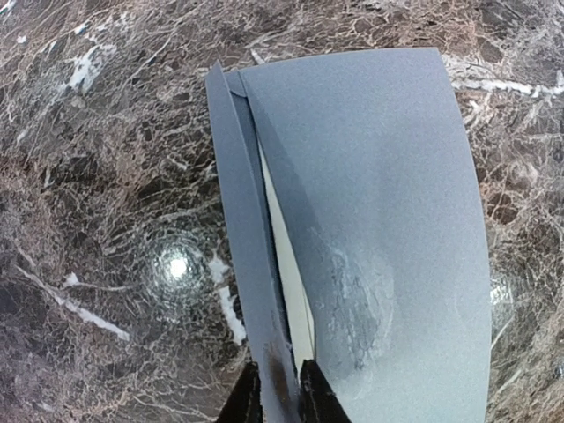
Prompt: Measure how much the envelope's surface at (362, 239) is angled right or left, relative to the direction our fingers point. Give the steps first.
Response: Normal (right, down, forward): x=-0.03, y=-0.06, z=-1.00
Fingers: x=-0.02, y=-0.40, z=0.92
Result: 2 deg left

